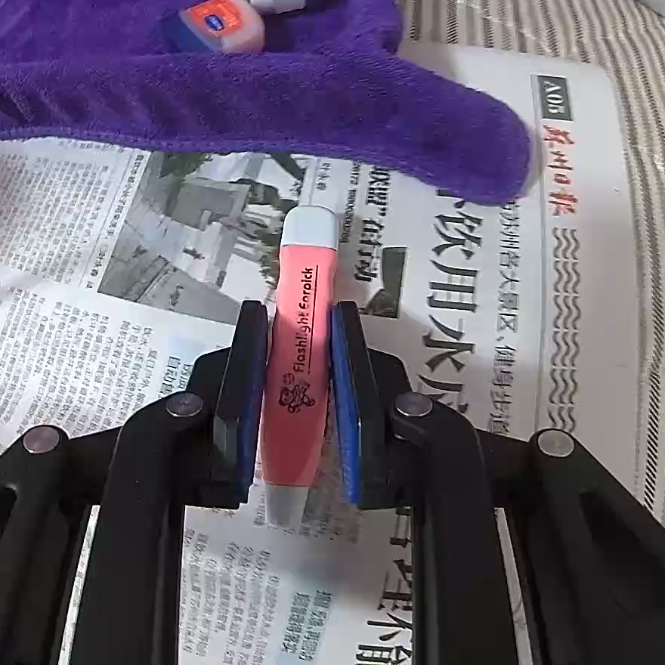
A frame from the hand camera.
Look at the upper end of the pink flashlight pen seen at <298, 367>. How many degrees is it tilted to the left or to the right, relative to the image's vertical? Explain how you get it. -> Ends: upper <313, 204>; lower <283, 527>
Result: 5° right
